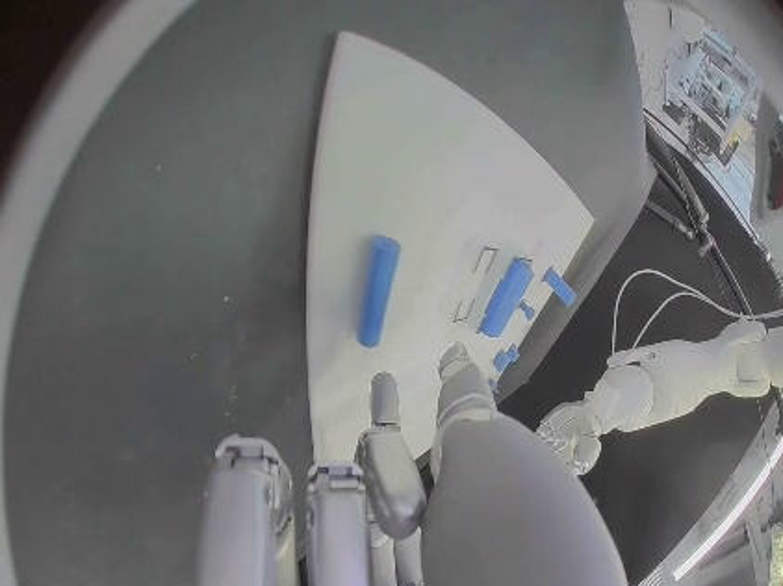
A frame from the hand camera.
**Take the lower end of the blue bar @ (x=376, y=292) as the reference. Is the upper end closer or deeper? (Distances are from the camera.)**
closer

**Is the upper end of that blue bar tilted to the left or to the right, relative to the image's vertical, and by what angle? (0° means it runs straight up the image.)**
right by 11 deg

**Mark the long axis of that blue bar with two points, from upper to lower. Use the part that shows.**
(x=388, y=237) and (x=366, y=347)

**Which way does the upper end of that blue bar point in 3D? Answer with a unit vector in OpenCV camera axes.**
[0.23, -0.85, -0.48]

